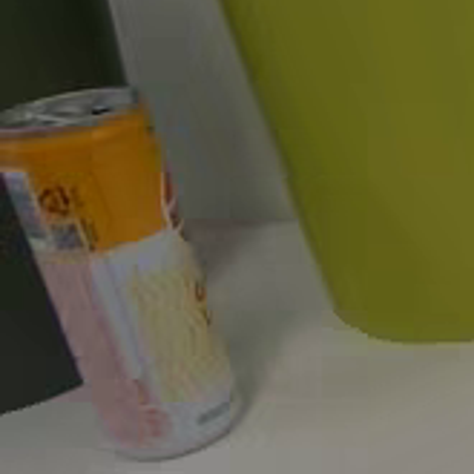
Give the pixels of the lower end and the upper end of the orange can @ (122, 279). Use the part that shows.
(176, 455) and (66, 93)
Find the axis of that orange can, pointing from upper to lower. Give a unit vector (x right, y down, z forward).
[0.20, 0.93, 0.32]
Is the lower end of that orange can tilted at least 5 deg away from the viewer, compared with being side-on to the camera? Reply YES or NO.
YES
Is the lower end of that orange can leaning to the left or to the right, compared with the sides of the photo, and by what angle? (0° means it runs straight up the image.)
Right by 17 deg.
